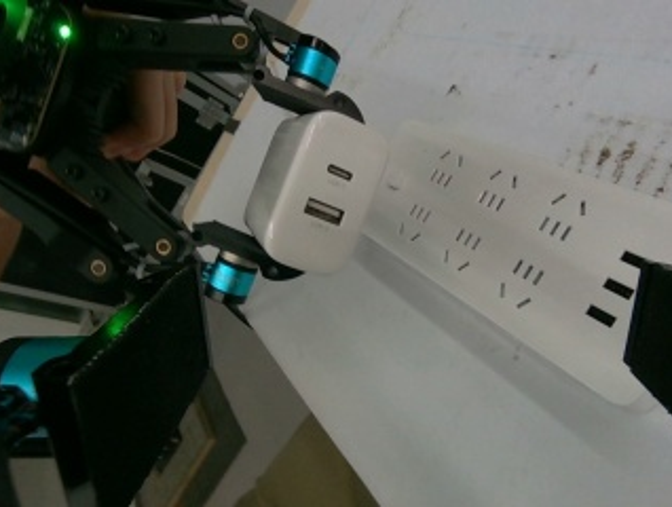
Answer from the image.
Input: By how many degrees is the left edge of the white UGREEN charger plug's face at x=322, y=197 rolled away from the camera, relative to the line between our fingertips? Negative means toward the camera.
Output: -19
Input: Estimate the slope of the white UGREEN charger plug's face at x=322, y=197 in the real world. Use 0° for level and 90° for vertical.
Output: 70°
